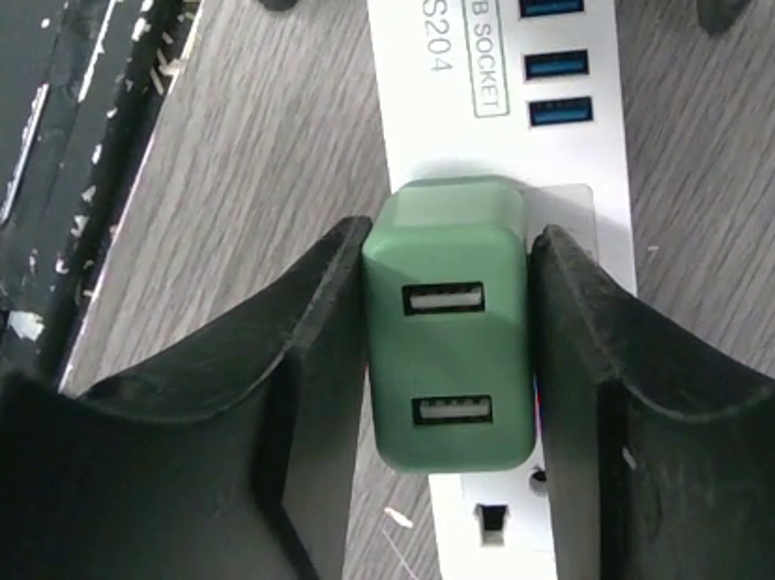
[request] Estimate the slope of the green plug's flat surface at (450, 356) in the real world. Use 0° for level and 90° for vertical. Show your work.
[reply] Normal (right, down, forward): [-0.11, 0.26, -0.96]
Up: [-0.13, 0.35, -0.93]
Result: 5°
